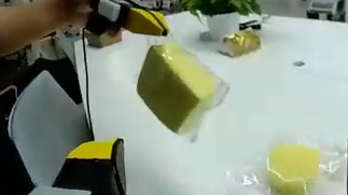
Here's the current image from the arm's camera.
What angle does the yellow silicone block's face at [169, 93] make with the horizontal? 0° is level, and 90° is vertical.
70°.
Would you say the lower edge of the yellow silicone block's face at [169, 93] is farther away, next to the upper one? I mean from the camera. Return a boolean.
True
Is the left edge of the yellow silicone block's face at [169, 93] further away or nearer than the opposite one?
Further away.
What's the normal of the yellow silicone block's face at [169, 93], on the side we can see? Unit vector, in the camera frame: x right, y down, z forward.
(-0.69, 0.16, -0.70)
